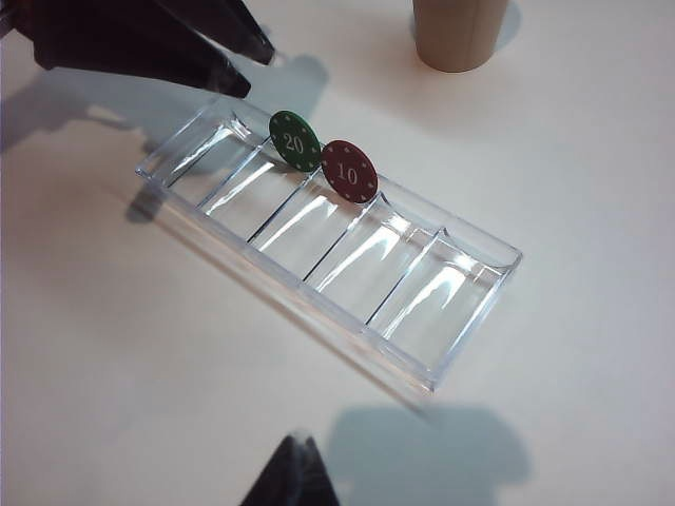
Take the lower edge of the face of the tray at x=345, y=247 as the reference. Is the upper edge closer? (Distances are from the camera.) No.
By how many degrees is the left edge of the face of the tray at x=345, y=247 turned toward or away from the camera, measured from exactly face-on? Away from the camera by 7 degrees.
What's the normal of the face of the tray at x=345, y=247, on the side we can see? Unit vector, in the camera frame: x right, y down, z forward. (-0.13, -0.48, -0.87)
